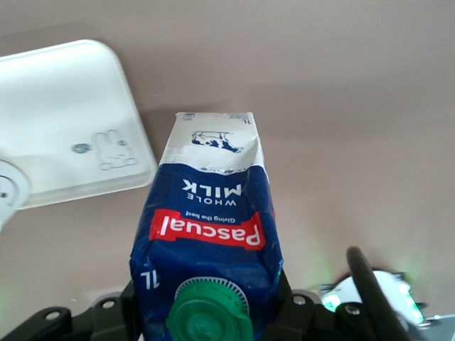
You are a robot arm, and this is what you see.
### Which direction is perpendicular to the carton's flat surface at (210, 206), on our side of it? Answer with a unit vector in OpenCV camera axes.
[0.11, -0.83, -0.54]

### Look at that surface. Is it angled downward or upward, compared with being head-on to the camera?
Upward

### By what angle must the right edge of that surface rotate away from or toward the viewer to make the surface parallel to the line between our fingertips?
Turn it 7 degrees toward the viewer

